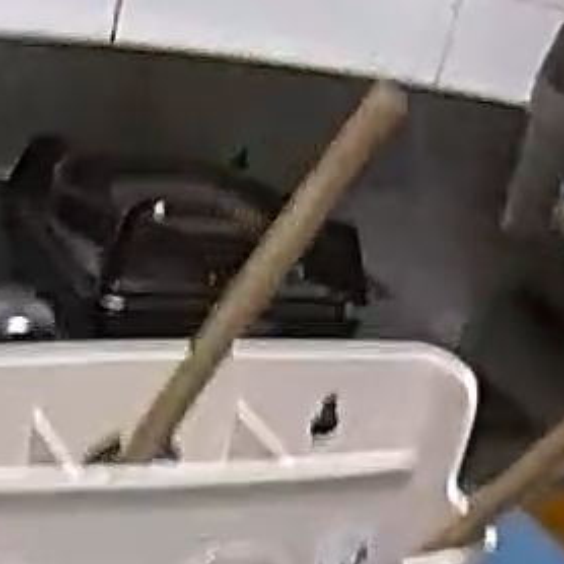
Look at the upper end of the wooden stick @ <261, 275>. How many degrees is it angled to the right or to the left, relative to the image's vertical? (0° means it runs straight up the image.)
to the right by 35°
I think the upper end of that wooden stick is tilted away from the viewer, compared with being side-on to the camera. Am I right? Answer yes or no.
no
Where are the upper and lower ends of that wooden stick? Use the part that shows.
<395, 87> and <128, 466>
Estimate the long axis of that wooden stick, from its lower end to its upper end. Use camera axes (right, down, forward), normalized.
(0.56, -0.79, -0.26)
